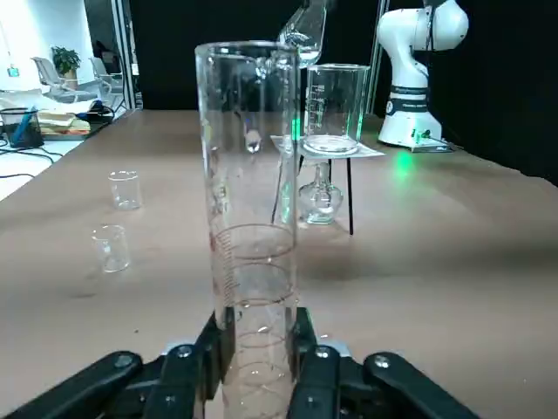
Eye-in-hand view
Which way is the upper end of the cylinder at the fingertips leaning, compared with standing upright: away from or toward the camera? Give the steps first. Ends: upper <241, 42>; lower <263, 418>
Axis, lower to upper (right, down, forward): [-0.03, -0.97, -0.26]
Up: [0.04, -0.91, -0.42]
Result: Away
